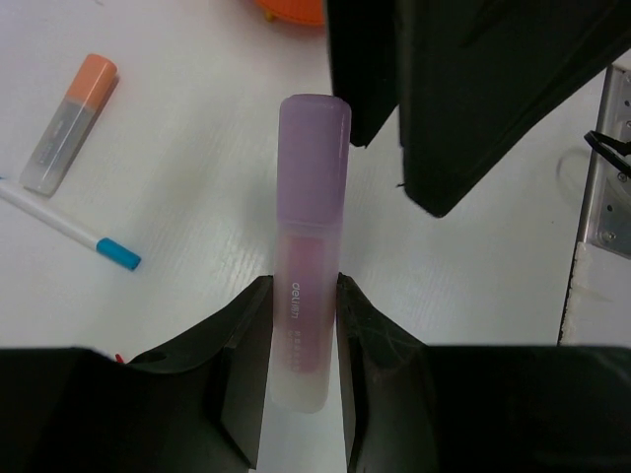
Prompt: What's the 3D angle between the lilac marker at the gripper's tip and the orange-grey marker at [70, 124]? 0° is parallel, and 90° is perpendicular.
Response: 32°

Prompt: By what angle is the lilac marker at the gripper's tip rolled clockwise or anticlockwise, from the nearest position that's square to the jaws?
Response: 4° clockwise

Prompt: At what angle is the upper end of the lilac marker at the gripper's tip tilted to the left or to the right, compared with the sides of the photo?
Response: 2° to the right

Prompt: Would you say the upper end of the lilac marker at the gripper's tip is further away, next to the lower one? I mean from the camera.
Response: No

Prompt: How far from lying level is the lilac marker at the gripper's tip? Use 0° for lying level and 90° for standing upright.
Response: 27°

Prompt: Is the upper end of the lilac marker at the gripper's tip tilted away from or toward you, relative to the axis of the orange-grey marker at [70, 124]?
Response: Toward me

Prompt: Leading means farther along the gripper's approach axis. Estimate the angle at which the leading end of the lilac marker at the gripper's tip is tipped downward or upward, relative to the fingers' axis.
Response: 56° upward

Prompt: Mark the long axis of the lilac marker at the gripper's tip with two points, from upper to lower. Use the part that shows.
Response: [314, 94] and [301, 411]

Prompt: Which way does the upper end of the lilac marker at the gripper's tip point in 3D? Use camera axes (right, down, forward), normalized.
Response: [0.04, -0.96, -0.27]

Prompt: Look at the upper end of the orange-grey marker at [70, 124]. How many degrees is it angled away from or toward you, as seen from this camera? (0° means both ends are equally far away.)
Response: 8° away from me

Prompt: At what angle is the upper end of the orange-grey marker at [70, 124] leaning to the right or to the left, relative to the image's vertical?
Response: 29° to the right

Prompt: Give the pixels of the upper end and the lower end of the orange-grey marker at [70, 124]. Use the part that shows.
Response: [106, 58] and [33, 190]

